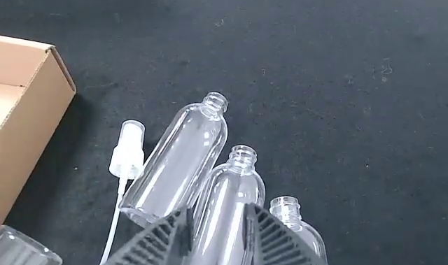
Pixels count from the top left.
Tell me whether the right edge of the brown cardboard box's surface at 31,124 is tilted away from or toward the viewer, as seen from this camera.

away

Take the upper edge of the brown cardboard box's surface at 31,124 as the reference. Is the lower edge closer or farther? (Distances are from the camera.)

farther

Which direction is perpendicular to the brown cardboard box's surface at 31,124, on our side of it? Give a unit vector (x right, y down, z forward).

[0.97, 0.22, -0.11]

